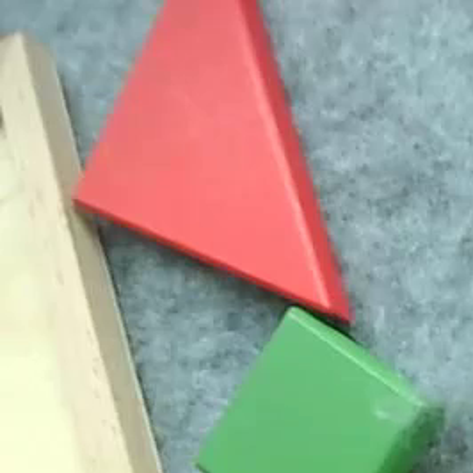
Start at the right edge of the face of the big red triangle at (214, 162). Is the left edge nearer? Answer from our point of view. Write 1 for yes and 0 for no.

0

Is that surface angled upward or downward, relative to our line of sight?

up

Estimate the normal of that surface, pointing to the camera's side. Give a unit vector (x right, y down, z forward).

[-0.59, -0.34, -0.74]

